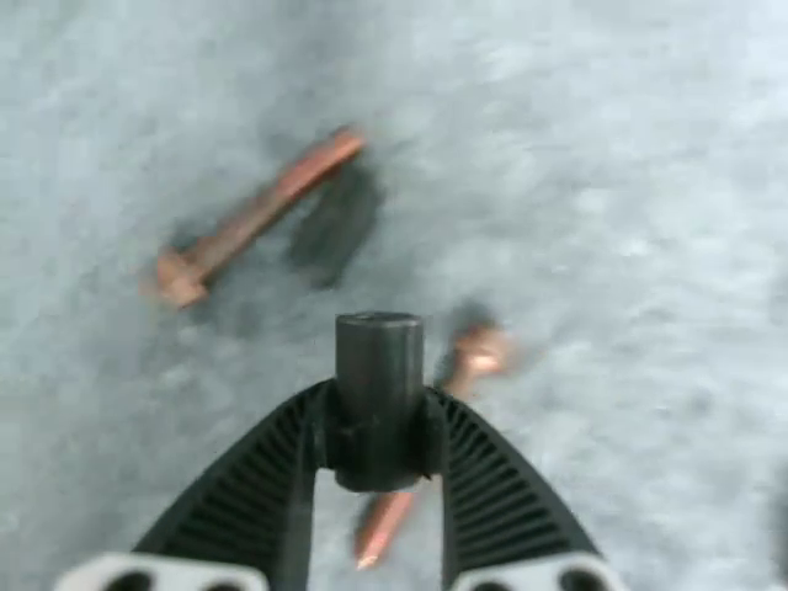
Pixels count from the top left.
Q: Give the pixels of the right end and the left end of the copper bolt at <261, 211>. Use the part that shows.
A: <356, 131> and <162, 295>
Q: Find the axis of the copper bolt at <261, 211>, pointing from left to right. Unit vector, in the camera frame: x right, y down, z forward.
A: (0.68, -0.68, 0.27)
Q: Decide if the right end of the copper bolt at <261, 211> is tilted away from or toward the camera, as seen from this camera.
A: away from the camera
